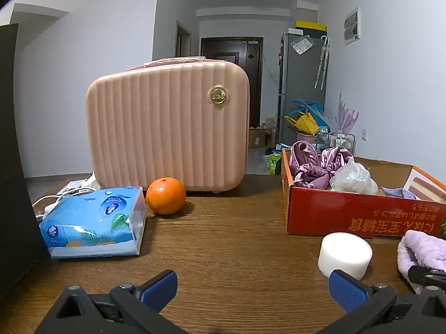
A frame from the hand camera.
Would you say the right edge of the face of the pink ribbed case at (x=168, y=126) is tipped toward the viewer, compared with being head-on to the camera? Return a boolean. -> true
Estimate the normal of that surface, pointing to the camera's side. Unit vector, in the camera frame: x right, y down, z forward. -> x=-0.08, y=0.29, z=-0.95
